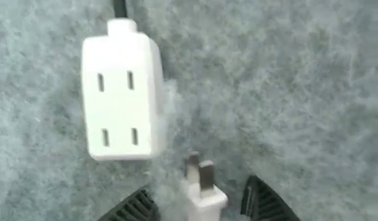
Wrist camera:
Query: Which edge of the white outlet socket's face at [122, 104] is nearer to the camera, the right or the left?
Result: the right edge
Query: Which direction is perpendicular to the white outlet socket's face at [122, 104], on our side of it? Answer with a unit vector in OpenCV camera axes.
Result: [-0.16, -0.02, -0.99]
